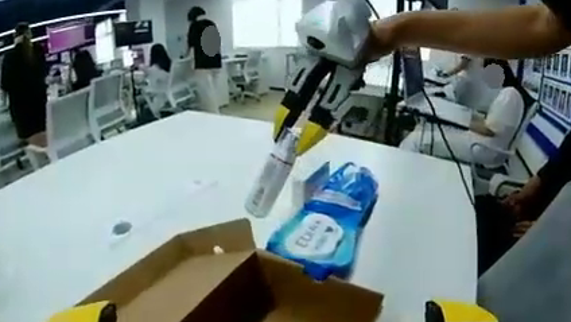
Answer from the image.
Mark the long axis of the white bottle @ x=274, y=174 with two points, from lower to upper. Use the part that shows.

x=254, y=215 and x=294, y=133

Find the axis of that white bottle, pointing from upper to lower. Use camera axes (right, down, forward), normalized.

[-0.44, 0.89, 0.11]

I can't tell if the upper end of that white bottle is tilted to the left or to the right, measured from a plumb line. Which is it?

To the right

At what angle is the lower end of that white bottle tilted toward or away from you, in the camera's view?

Away from me by 10 degrees

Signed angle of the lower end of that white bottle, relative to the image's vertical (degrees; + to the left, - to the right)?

26

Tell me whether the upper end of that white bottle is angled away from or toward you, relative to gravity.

Away from me

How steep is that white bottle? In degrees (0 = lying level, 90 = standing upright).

59 degrees

